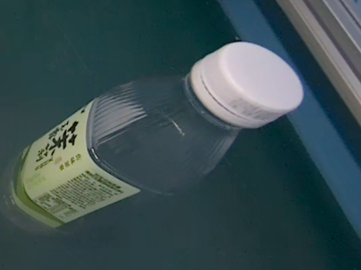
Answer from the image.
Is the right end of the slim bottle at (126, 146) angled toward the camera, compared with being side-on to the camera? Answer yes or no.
yes

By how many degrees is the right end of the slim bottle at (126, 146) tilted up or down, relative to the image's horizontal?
up by 27°

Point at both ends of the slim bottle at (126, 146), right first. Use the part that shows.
(287, 65) and (4, 207)

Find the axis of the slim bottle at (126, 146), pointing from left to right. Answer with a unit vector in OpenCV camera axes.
(0.74, -0.46, -0.50)

